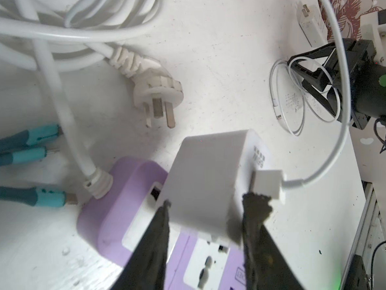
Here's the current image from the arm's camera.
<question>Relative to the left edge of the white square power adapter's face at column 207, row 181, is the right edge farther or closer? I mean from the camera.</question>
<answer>Closer.</answer>
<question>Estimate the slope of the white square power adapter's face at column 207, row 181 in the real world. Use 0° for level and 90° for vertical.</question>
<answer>84 degrees.</answer>
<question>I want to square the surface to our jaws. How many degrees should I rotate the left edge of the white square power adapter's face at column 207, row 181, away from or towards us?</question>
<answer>Turn it 33 degrees towards us.</answer>
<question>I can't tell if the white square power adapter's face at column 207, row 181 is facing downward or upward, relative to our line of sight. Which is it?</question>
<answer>Upward.</answer>
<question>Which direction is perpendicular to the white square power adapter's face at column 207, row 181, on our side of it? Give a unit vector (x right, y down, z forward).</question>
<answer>[-0.57, -0.55, -0.61]</answer>
